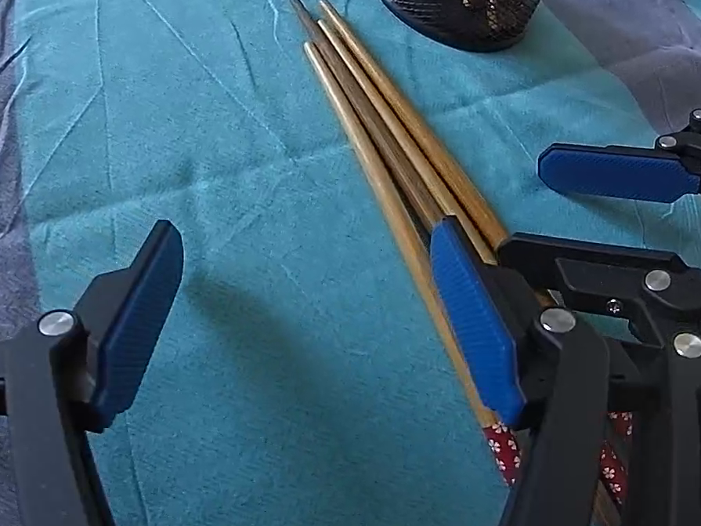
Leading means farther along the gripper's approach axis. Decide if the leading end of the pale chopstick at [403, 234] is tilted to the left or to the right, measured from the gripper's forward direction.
Left
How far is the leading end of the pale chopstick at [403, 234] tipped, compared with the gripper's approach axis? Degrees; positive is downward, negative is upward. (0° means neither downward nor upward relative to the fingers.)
-38
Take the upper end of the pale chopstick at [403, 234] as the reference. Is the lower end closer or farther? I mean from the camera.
Closer
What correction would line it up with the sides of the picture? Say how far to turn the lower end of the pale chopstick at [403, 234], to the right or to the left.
Turn it 24° left
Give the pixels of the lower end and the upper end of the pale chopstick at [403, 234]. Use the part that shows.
[488, 428] and [312, 39]
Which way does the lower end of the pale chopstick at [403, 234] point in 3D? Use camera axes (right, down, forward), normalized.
(0.36, 0.90, -0.25)
